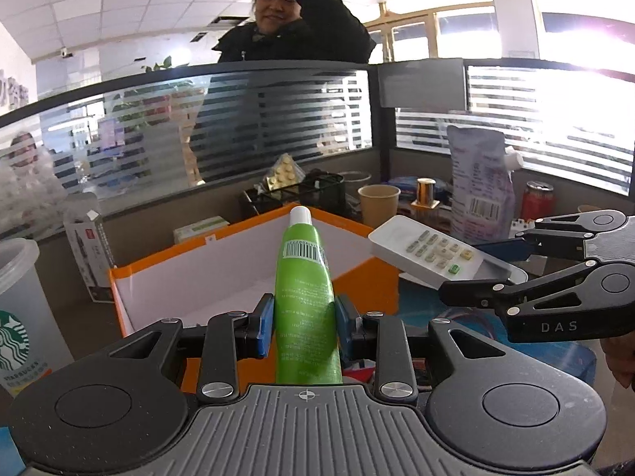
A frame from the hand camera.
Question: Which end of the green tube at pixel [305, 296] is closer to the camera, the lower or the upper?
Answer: Lower.

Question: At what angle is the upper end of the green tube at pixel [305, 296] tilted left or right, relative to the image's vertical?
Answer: 4° left.

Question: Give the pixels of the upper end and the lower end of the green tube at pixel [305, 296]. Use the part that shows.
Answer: [299, 206] and [310, 385]

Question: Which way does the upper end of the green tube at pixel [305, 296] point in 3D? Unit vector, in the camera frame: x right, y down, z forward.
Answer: (-0.08, -0.64, 0.76)

